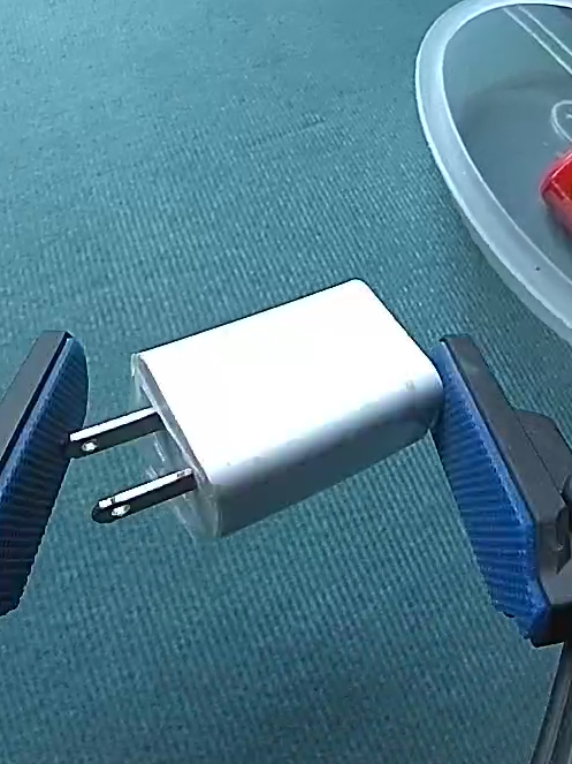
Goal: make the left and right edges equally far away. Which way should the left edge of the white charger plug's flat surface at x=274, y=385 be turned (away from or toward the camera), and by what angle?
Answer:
Turn it 8° away from the camera.
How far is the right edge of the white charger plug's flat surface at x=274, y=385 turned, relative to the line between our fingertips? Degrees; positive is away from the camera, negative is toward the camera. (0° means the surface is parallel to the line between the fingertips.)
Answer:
5
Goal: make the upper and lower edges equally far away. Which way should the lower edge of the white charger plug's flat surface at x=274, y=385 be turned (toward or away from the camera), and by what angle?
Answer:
Turn it 28° away from the camera.
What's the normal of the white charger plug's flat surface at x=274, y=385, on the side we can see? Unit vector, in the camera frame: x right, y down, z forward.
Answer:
x=0.13, y=-0.47, z=-0.87
